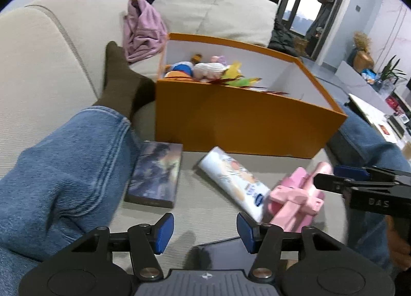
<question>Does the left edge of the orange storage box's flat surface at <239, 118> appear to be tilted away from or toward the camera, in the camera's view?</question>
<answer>toward</answer>
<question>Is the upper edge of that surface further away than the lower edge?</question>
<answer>no</answer>
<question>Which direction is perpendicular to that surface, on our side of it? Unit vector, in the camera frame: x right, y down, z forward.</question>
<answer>[0.09, 0.75, -0.65]</answer>
